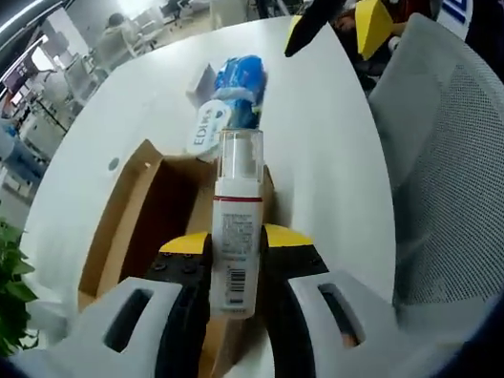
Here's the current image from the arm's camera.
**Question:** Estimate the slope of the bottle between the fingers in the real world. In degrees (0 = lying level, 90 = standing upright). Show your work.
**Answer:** Ends: upper [242, 129]; lower [231, 318]
Axis, lower to upper (right, down, forward): (0.03, -1.00, 0.08)
Up: (-0.23, -0.40, -0.89)
Result: 19°

